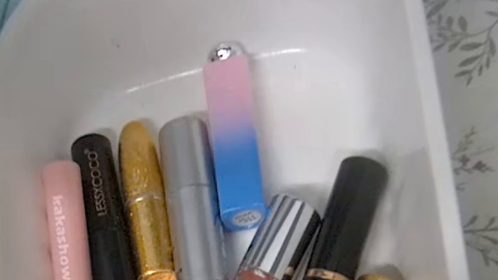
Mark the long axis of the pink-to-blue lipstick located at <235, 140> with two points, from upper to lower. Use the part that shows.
<224, 43> and <244, 230>
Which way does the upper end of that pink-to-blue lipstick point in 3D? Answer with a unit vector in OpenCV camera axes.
[-0.12, -0.84, 0.53]
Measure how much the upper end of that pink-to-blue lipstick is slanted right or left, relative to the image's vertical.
6° left.
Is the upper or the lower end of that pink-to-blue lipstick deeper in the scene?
Upper.
